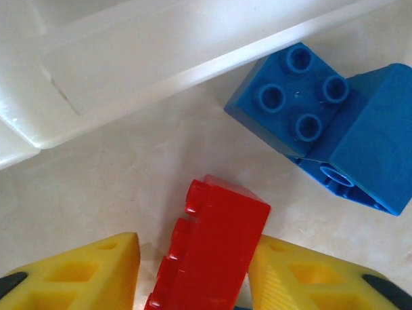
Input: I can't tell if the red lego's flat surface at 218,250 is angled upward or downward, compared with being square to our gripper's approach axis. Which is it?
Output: Upward
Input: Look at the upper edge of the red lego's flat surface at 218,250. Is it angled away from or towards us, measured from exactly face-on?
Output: Towards us
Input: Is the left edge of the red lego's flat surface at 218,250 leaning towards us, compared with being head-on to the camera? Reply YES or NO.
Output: YES
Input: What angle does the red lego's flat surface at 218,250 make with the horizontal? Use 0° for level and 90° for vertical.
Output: 4 deg
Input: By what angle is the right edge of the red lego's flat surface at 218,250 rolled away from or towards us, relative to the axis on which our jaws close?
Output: 3 deg away from us
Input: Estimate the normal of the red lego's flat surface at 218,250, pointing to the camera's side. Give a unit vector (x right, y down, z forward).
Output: x=0.11, y=0.07, z=-0.99
